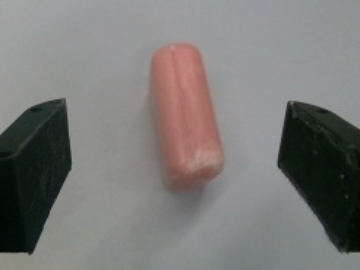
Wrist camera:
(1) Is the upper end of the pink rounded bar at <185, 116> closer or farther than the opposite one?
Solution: farther
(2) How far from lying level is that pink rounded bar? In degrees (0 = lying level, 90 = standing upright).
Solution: 0°
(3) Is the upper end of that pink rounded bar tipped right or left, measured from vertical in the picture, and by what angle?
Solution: left by 9°
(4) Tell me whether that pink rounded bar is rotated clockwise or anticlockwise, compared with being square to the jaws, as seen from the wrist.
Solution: anticlockwise
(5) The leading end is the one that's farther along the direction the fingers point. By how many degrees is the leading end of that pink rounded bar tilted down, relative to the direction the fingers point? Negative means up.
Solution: -54
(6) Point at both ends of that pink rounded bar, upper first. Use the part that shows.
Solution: <173, 44> and <196, 188>
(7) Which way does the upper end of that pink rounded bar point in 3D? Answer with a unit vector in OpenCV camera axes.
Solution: (-0.14, -0.95, 0.29)
